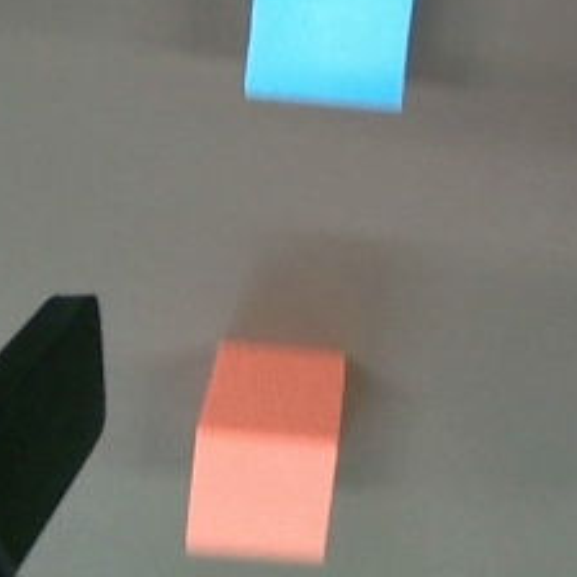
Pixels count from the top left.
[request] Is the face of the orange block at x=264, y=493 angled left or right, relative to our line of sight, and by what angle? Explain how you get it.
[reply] Normal (right, down, forward): x=-0.08, y=0.53, z=-0.84
Result: 7° left.
